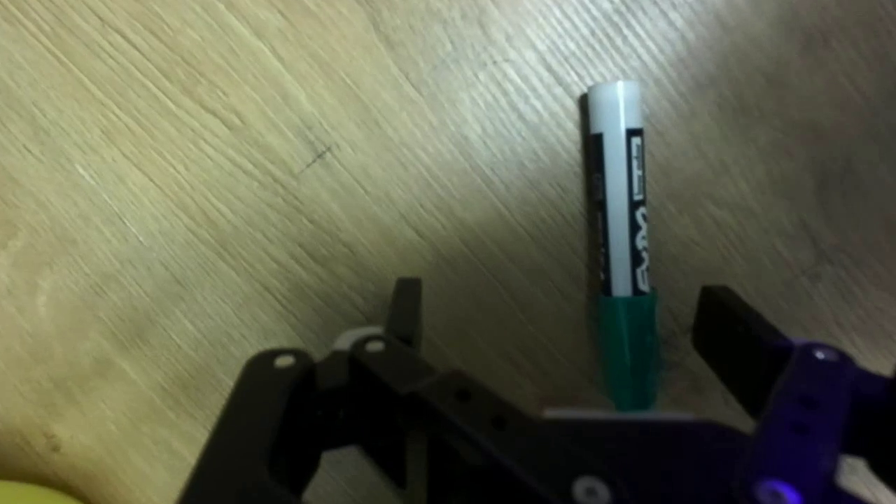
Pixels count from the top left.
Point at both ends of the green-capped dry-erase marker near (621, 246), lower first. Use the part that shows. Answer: (633, 411) and (610, 81)
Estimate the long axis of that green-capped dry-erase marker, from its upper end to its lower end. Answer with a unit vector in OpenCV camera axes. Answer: x=0.12, y=0.98, z=0.15
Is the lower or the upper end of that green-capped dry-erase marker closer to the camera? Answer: The upper end.
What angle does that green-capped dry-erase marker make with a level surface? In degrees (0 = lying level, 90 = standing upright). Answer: 1°.
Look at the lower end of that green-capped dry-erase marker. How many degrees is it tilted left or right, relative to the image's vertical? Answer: 4° right.
